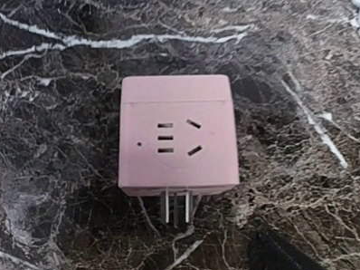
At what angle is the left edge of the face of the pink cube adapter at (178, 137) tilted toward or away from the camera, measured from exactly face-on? toward the camera by 4°
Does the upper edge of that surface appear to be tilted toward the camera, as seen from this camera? no
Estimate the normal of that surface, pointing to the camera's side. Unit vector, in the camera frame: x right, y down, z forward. (0.08, -0.25, -0.96)
